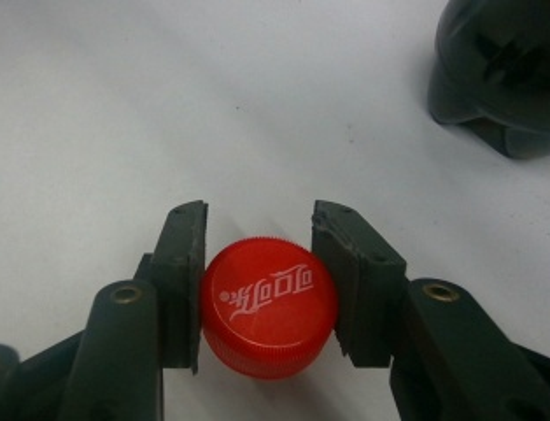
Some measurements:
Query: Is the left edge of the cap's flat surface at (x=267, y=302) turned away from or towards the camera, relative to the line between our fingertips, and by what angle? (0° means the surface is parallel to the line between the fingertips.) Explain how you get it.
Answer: Normal (right, down, forward): x=0.10, y=-0.59, z=-0.80
Line between the fingertips: x=0.99, y=0.01, z=0.14
Result: away from the camera by 1°
